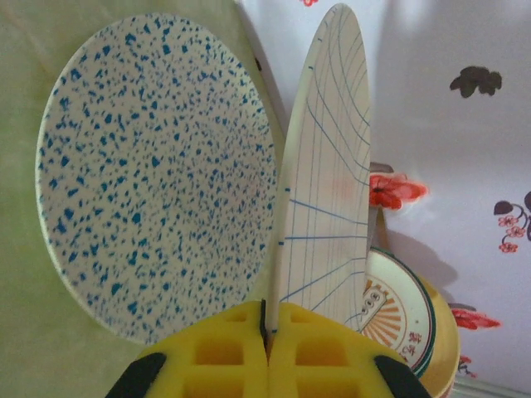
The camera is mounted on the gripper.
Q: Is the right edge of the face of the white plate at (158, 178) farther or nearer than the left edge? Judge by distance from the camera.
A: farther
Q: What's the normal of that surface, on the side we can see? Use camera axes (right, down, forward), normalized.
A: (0.88, 0.02, -0.48)
